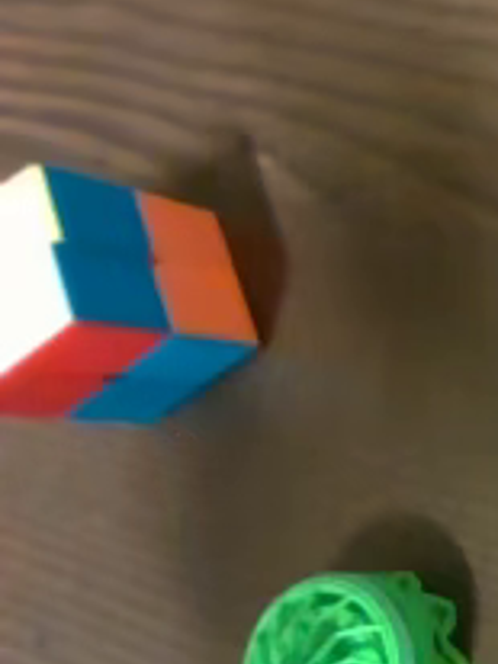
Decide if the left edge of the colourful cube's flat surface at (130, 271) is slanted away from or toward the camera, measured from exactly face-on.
toward the camera

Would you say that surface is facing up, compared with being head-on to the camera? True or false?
true

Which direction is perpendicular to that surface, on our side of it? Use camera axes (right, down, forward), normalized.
[0.57, -0.46, -0.68]

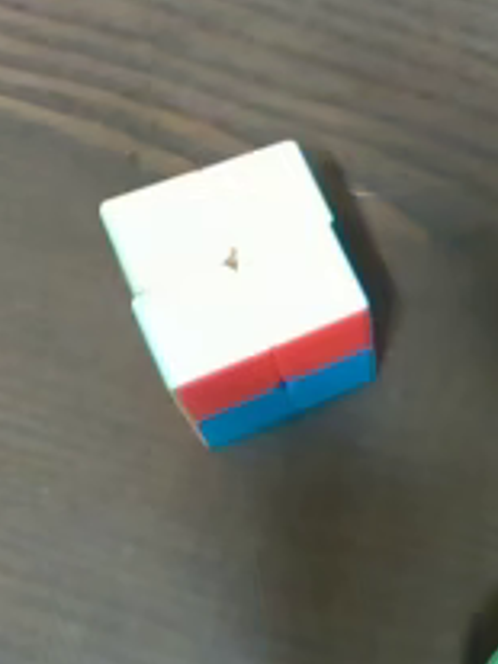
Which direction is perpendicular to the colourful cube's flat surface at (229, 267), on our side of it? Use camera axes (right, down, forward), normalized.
[-0.09, -0.37, -0.92]

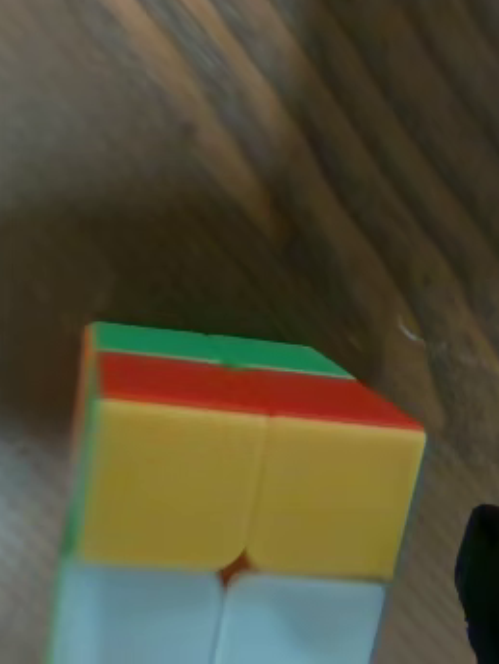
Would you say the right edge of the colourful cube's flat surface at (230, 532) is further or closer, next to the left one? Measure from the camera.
further

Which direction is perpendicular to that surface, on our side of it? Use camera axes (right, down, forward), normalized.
[0.24, 0.21, -0.95]

